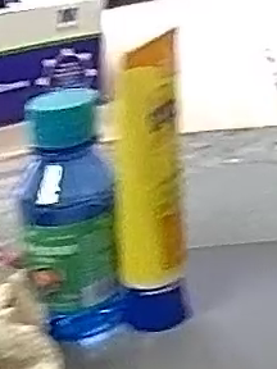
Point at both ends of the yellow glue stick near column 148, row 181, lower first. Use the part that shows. column 157, row 330 and column 148, row 33
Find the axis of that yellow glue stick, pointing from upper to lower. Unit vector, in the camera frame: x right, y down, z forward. [0.08, 0.93, 0.35]
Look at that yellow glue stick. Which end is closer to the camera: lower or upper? the upper end
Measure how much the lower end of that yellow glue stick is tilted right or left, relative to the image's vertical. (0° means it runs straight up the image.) 2° right
